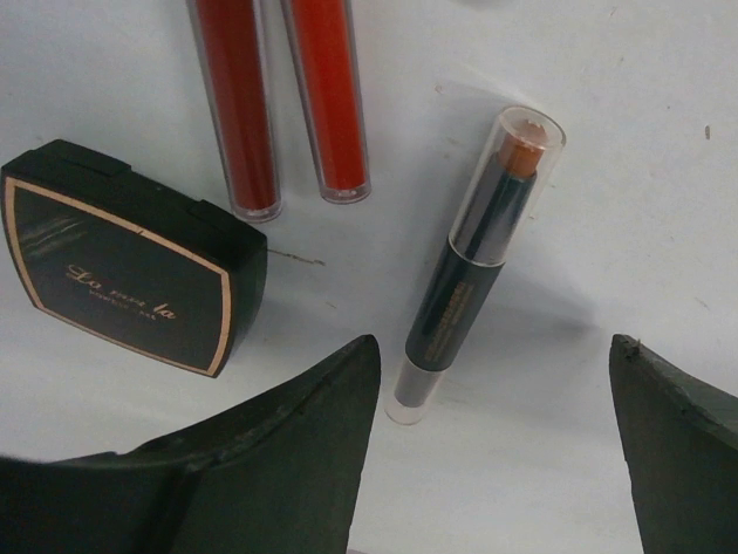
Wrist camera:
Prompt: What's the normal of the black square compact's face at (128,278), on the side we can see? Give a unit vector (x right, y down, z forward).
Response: x=-0.32, y=0.63, z=-0.70

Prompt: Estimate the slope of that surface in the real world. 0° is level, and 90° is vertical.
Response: 2°.

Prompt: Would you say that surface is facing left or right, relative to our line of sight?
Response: Left.

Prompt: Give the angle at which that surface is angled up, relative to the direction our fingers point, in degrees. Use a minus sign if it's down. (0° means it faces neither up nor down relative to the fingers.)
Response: 10

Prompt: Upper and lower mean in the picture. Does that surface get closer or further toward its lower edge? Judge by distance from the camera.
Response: Further.

